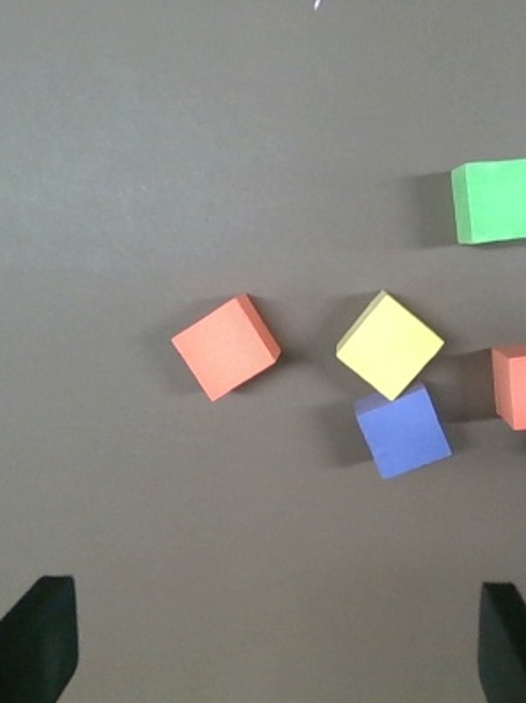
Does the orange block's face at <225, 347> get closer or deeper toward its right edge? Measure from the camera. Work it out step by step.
Normal (right, down, forward): x=-0.10, y=0.14, z=-0.98
Result: Closer
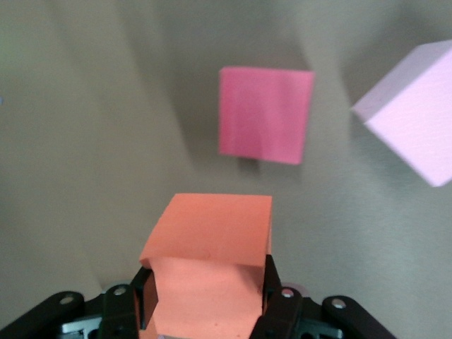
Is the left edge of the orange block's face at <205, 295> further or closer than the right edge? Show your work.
Normal (right, down, forward): x=-0.17, y=0.40, z=-0.90
Result: Further
